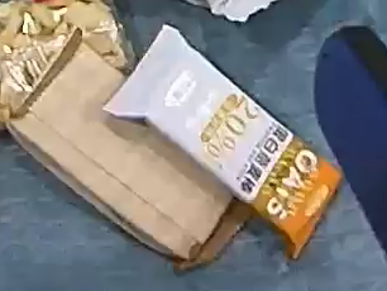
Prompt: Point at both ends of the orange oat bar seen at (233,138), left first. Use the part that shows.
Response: (137,55) and (330,218)

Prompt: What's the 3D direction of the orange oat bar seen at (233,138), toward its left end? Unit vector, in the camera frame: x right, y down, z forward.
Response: x=-0.73, y=-0.64, z=-0.24

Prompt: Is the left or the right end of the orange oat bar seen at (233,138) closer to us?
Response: Left.

